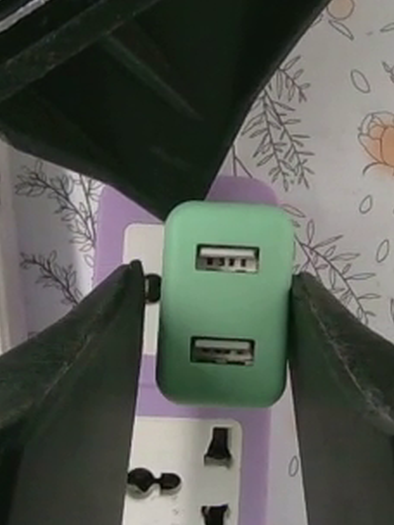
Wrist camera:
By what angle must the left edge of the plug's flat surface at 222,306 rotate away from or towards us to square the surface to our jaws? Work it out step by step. Normal (right, down, forward): x=-0.07, y=0.05, z=-1.00
Line between the fingertips: x=1.00, y=0.01, z=-0.04
Result: turn it towards us by 2°
